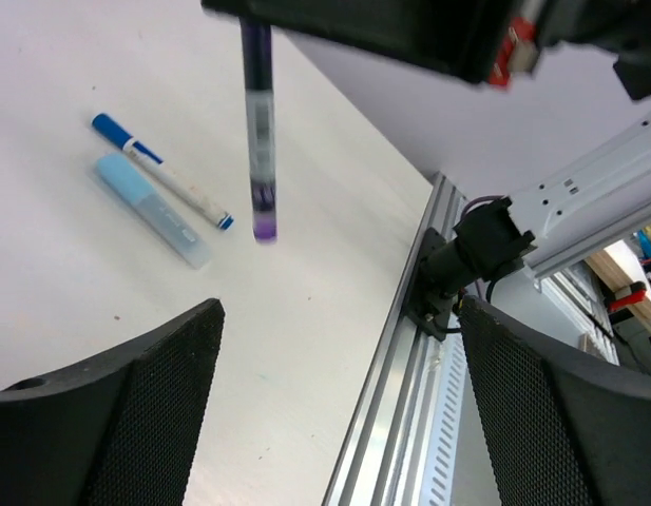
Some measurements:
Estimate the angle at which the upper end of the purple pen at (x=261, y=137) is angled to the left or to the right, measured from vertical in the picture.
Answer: Left by 3 deg.
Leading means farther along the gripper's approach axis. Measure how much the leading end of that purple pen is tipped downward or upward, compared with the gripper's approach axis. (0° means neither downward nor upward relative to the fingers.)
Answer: Up by 75 deg.
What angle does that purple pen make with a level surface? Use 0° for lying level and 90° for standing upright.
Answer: 53 deg.
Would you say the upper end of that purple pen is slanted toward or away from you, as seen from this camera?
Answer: Toward.
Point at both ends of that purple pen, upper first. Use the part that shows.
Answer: (x=256, y=20) and (x=266, y=241)
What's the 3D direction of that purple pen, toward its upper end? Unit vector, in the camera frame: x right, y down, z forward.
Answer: (0.04, -0.81, -0.58)
